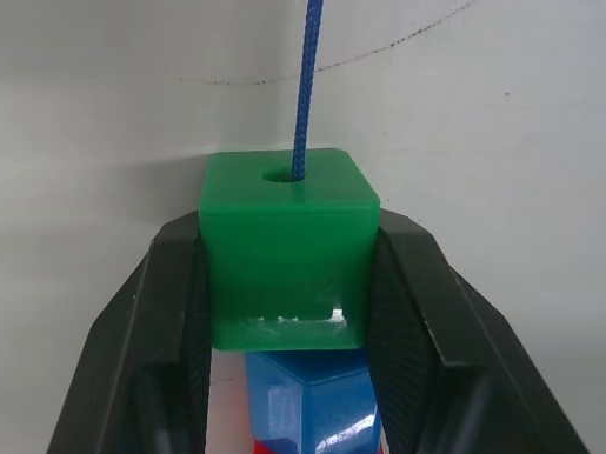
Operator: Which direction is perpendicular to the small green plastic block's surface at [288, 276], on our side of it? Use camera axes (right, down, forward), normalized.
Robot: (0.11, 0.43, -0.90)
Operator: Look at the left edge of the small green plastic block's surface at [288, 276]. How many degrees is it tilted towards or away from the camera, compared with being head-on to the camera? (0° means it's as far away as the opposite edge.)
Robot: 5 degrees towards the camera
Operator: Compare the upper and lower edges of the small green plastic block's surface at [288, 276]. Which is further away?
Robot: the lower edge
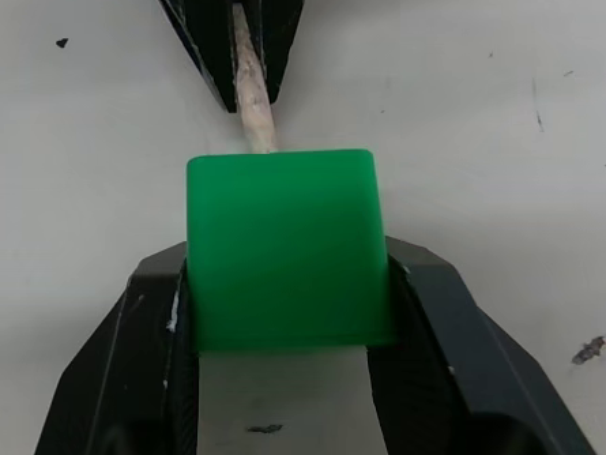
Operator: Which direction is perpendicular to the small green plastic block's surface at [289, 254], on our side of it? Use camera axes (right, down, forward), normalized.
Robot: (0.07, -0.25, -0.97)
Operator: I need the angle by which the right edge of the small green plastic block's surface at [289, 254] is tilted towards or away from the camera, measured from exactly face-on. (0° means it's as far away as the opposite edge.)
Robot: 3 degrees away from the camera
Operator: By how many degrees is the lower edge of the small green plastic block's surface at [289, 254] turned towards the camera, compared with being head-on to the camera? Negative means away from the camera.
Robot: 12
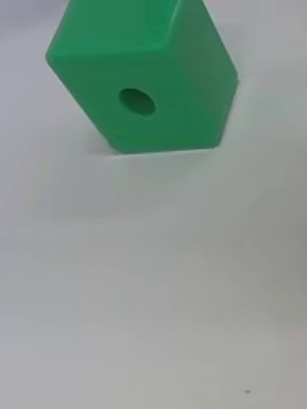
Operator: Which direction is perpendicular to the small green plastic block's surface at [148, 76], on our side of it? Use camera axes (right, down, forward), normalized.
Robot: (-0.21, 0.76, -0.62)
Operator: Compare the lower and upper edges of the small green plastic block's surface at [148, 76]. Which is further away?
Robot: the lower edge
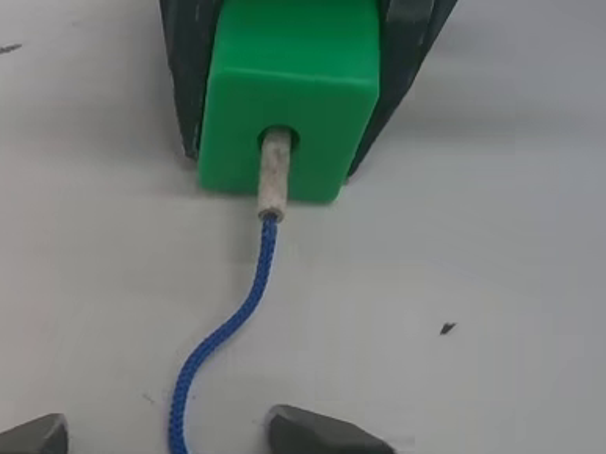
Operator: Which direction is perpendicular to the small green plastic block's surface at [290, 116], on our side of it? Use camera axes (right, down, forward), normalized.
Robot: (-0.01, 0.75, -0.66)
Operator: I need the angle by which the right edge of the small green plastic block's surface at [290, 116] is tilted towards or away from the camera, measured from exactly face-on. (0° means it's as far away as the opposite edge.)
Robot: 1 degree towards the camera
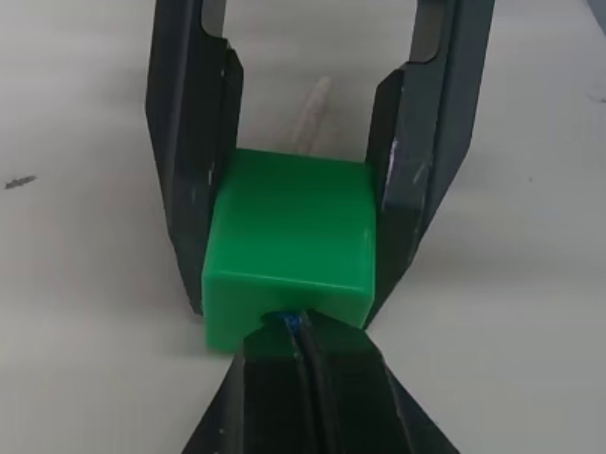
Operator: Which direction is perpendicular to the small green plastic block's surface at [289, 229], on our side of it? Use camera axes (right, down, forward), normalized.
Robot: (0.09, -0.66, -0.75)
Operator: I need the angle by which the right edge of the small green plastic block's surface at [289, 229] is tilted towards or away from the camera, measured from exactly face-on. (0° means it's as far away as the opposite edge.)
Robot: 5 degrees away from the camera
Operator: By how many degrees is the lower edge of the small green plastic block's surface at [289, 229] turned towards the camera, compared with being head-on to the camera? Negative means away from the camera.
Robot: 41
